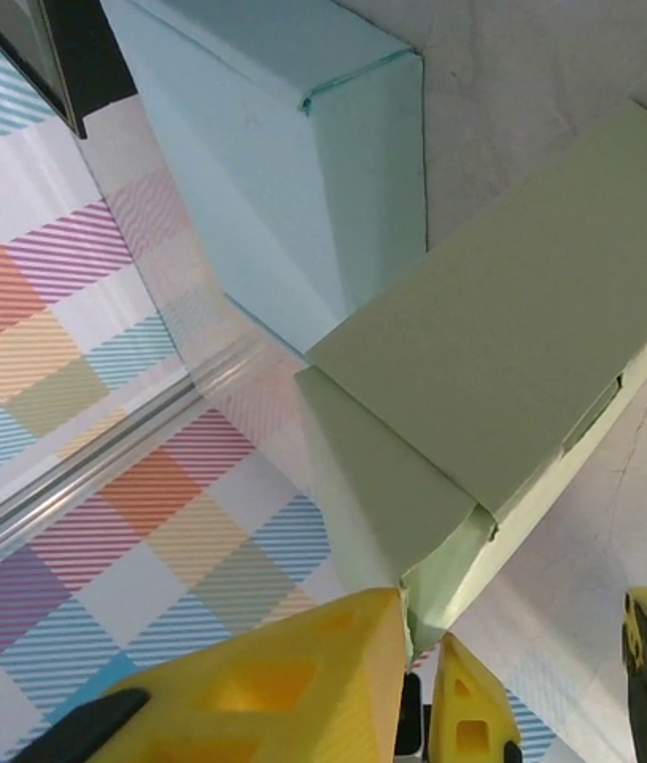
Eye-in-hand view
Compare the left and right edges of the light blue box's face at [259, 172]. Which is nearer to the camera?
The right edge
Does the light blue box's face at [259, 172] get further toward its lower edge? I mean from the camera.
Yes
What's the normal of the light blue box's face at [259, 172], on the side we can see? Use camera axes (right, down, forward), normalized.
x=-0.73, y=0.61, z=-0.30
